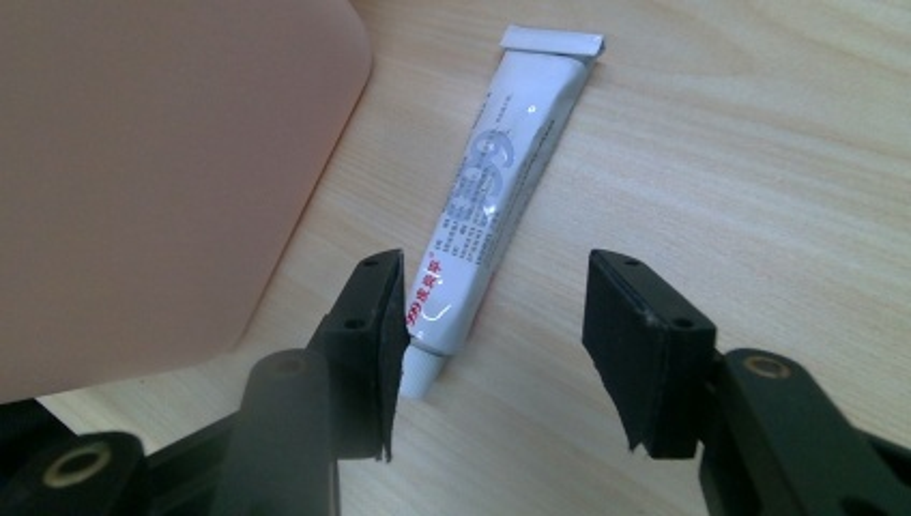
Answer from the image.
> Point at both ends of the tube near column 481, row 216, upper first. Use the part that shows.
column 561, row 19 and column 408, row 397
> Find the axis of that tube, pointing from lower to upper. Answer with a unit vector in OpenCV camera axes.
x=0.37, y=-0.93, z=0.00
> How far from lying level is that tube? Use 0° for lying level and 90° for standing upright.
1°
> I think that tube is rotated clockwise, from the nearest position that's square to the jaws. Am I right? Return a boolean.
True
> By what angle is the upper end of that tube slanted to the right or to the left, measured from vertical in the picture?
To the right by 22°
